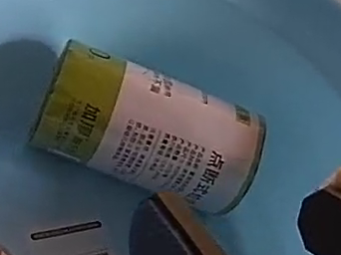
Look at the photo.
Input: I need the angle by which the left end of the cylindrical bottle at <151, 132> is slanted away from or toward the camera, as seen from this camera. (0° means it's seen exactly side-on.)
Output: Toward by 11 degrees.
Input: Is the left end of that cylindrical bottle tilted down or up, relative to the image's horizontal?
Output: Up.
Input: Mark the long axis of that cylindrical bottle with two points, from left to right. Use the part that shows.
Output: <45, 91> and <256, 173>
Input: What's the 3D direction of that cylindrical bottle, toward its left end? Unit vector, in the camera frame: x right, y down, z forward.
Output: x=-0.91, y=-0.36, z=-0.21
